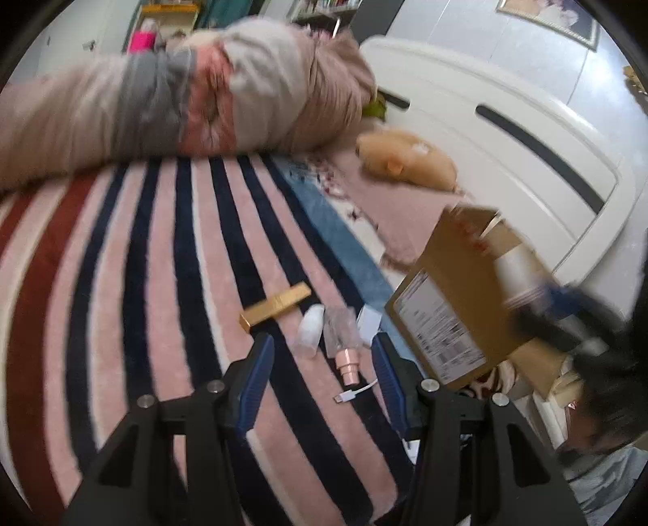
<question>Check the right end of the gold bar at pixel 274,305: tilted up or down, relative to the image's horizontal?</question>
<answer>up</answer>
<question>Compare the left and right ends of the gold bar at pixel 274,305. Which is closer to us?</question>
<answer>the left end</answer>
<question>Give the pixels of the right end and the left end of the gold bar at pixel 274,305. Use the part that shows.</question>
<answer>309,287 and 239,323</answer>
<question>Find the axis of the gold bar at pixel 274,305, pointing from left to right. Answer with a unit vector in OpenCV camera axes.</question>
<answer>[0.67, -0.30, 0.68]</answer>
